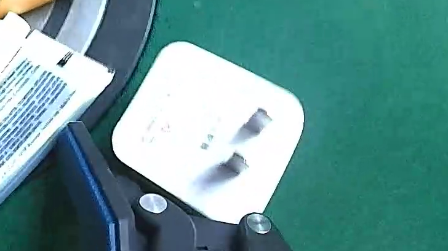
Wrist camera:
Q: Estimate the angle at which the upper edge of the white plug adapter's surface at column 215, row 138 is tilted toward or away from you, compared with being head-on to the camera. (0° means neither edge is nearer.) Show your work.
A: Normal (right, down, forward): x=0.12, y=-0.25, z=-0.96
Result: Away by 12°.
